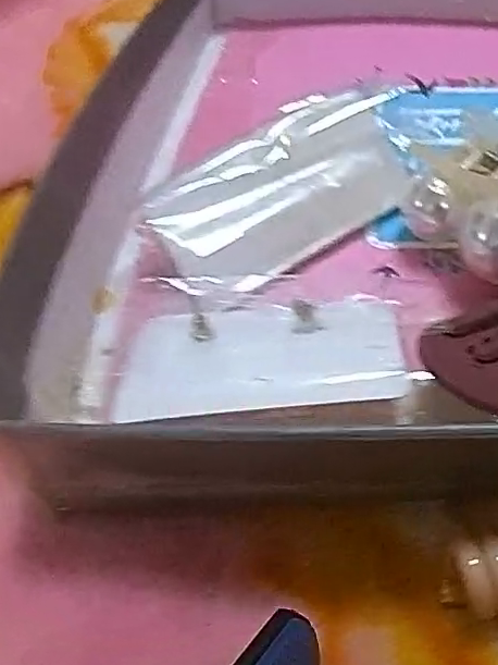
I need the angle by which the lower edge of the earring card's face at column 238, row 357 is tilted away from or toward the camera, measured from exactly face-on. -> toward by 43 deg
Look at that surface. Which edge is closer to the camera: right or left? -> right
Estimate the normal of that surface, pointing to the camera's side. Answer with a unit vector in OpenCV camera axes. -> (-0.14, -0.70, -0.70)
